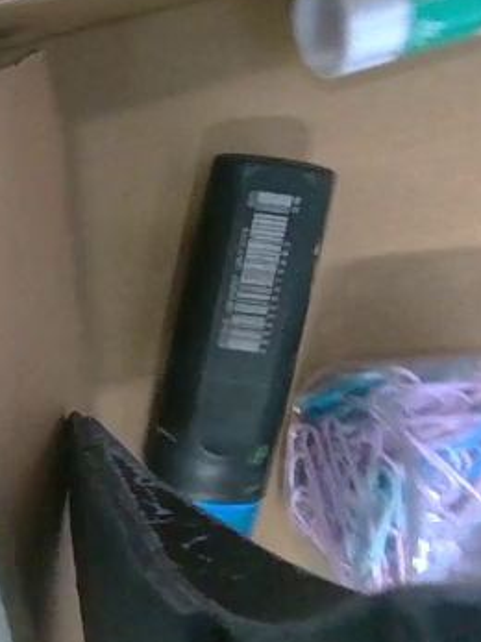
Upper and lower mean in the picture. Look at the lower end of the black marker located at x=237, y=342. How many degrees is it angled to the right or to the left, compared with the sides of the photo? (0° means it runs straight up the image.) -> Left by 15 deg.
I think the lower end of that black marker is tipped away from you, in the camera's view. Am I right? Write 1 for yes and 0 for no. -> 1
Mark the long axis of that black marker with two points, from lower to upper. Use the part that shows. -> x=189, y=518 and x=285, y=161
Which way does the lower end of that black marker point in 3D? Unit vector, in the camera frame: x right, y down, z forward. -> x=-0.24, y=0.96, z=0.17
